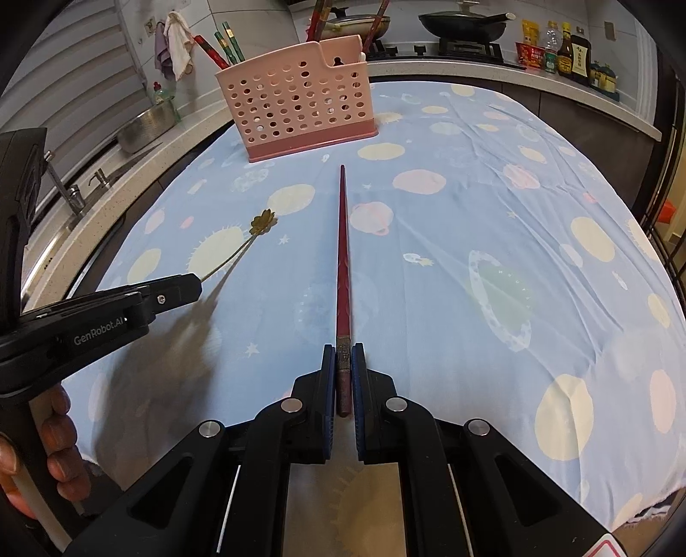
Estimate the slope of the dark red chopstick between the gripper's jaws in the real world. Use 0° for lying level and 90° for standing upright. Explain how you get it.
Ends: upper (342,165); lower (344,416)
Axis, lower to upper (right, down, forward): x=0.00, y=-0.74, z=0.68
Up: x=-0.19, y=-0.61, z=-0.77
Result: 4°

